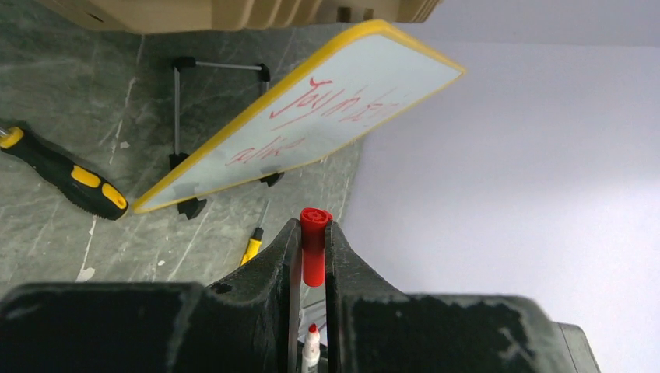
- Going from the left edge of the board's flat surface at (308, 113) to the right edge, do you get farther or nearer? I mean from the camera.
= farther
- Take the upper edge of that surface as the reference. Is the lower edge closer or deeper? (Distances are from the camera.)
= deeper
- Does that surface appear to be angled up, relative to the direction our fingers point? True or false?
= false
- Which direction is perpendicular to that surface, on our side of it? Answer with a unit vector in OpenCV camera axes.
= x=0.45, y=0.89, z=-0.03
